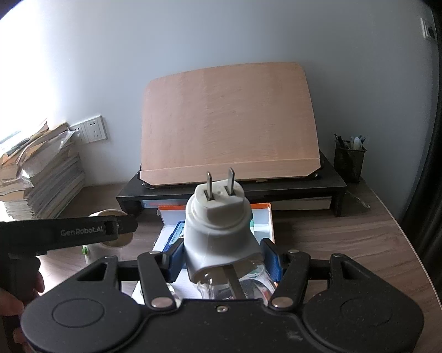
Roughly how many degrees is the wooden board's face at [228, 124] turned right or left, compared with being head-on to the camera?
8 deg left.
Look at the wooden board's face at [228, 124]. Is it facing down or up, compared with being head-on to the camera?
Up.
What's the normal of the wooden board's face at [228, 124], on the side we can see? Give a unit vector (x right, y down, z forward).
[-0.17, -0.10, -0.98]
